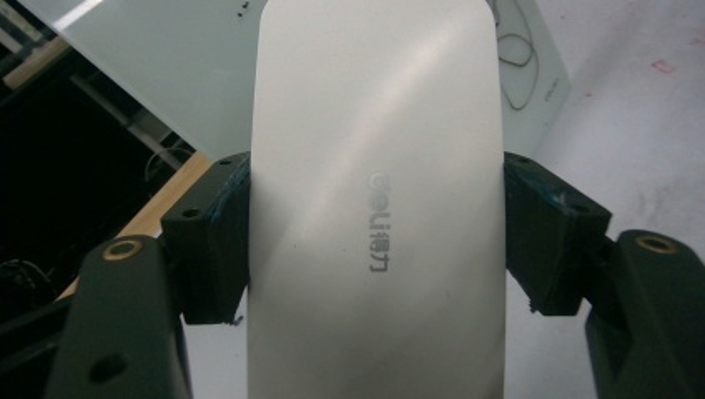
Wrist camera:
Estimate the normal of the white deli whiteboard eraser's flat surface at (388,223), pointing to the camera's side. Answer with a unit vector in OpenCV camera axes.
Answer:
x=0.02, y=0.05, z=-1.00
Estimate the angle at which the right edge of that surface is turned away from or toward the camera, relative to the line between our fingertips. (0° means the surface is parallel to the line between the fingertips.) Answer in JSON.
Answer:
{"direction": "away", "degrees": 1}
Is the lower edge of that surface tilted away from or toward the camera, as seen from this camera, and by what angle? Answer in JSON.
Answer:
{"direction": "away", "degrees": 6}
